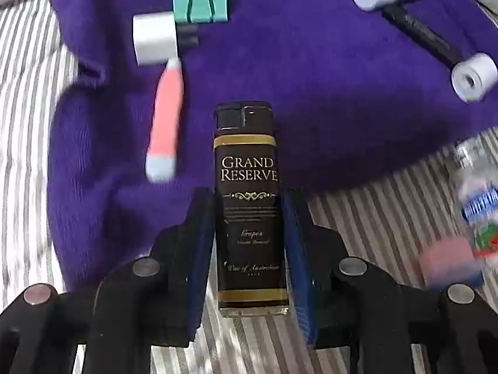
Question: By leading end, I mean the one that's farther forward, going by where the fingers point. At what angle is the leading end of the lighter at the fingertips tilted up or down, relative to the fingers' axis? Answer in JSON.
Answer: {"direction": "up", "degrees": 45}

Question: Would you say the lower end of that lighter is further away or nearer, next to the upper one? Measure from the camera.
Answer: Nearer

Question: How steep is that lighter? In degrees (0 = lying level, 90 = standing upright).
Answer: 5°

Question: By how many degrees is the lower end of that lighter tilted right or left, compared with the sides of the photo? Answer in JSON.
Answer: {"direction": "right", "degrees": 3}

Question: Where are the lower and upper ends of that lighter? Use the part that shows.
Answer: column 255, row 315 and column 244, row 101

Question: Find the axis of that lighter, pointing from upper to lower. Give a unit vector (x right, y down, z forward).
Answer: x=0.05, y=0.95, z=-0.29

